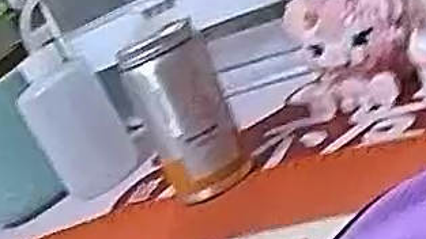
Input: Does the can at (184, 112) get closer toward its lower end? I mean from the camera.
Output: no
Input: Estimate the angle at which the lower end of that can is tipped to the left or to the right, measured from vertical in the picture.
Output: 21° to the right
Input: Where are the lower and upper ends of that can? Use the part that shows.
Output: (217, 194) and (153, 31)
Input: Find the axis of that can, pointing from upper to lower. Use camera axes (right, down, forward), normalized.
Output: x=0.38, y=0.91, z=0.16
